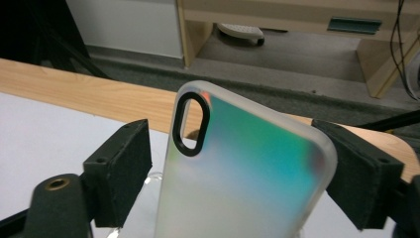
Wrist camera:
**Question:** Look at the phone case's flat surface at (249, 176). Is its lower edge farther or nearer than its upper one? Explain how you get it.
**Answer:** Normal (right, down, forward): (-0.50, 0.26, -0.82)
Result: farther

